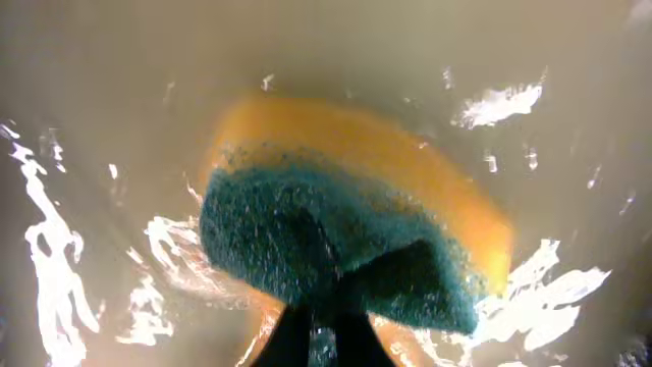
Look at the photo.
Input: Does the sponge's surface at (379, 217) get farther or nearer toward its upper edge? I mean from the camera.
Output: Nearer
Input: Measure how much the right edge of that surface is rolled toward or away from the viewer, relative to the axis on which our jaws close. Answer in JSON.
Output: {"direction": "away", "degrees": 9}
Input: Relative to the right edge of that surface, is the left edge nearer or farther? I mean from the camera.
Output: Nearer
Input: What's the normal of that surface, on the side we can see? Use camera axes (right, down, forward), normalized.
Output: (0.16, 0.17, -0.97)
